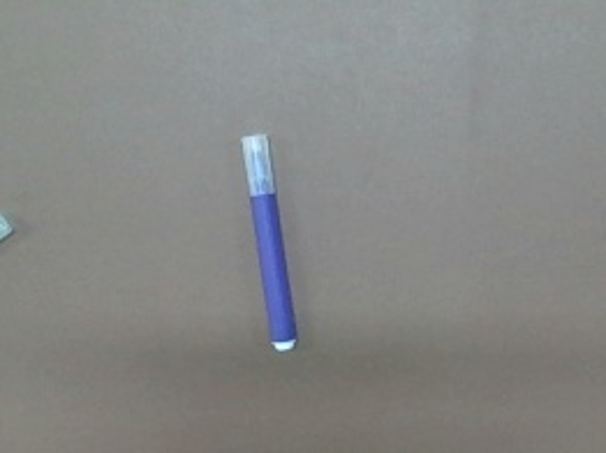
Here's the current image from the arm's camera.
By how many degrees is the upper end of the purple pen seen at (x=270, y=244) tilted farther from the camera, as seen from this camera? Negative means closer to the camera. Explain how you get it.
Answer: Ends: upper (x=253, y=134); lower (x=286, y=350)
Axis, lower to upper (right, down, forward): [-0.14, -0.99, 0.00]
Result: -1
